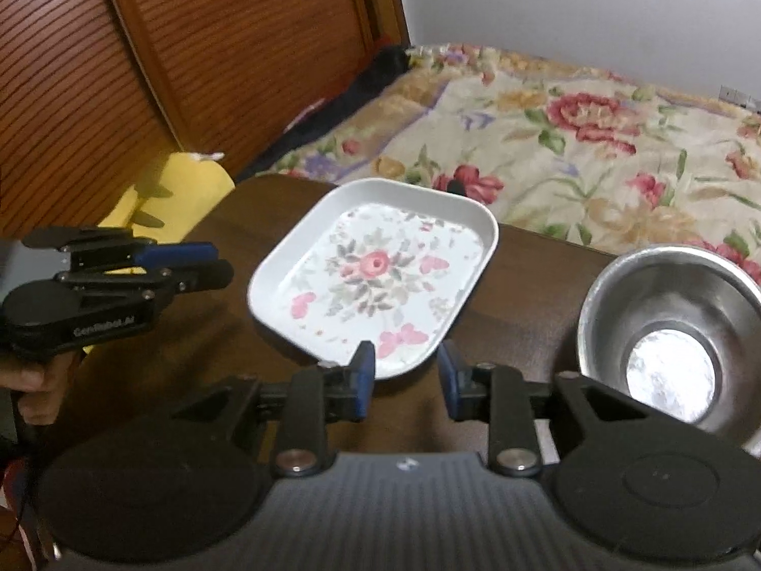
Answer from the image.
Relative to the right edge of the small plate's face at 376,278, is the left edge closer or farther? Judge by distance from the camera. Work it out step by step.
Normal (right, down, forward): [-0.26, -0.58, -0.77]
Result: farther
